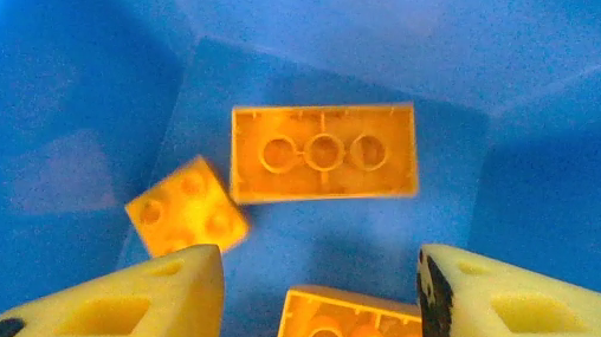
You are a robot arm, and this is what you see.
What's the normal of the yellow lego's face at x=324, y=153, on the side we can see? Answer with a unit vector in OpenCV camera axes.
(0.00, -0.04, -1.00)

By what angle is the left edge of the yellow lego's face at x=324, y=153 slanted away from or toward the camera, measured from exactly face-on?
toward the camera by 3 degrees

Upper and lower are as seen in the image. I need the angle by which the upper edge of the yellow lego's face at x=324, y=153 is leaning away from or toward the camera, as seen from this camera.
away from the camera by 4 degrees

